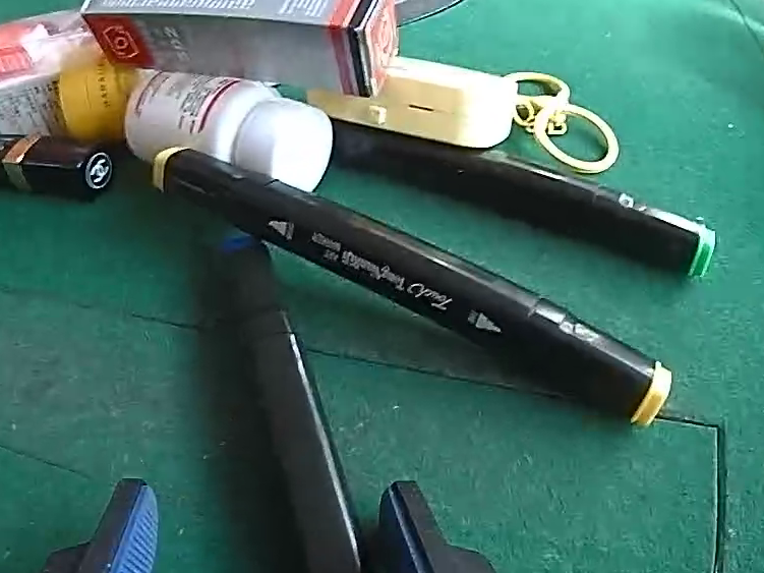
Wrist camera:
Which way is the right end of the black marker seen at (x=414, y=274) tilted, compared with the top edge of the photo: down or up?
Down
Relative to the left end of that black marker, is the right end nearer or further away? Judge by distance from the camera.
Nearer
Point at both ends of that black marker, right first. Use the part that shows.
(x=663, y=403) and (x=154, y=161)
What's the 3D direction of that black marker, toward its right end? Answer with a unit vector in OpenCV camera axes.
x=0.87, y=0.41, z=-0.27
